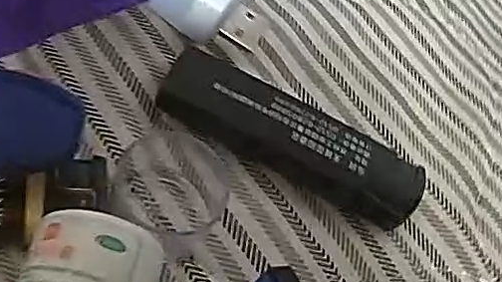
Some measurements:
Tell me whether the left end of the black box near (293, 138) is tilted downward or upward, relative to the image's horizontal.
Up.

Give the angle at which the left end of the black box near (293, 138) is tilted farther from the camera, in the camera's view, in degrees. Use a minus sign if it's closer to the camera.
-4

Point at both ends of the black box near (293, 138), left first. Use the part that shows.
(168, 72) and (416, 207)

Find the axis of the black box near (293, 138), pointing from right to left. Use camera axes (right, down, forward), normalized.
x=-0.88, y=-0.47, z=0.00

